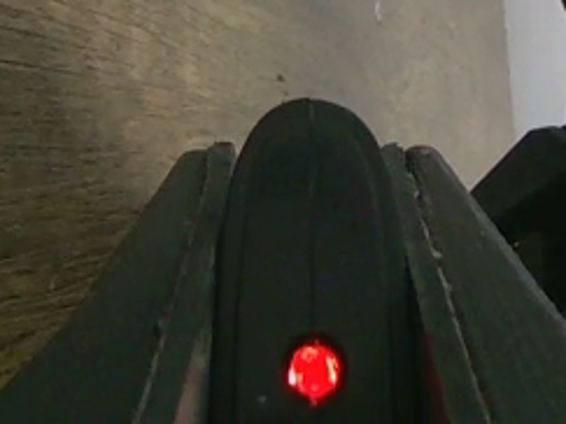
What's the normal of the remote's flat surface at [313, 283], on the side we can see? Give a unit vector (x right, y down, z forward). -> [0.00, -0.65, -0.76]
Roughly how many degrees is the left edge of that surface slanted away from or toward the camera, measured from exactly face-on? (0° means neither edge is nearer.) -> 2° toward
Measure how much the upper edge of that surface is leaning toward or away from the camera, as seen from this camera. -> 37° away
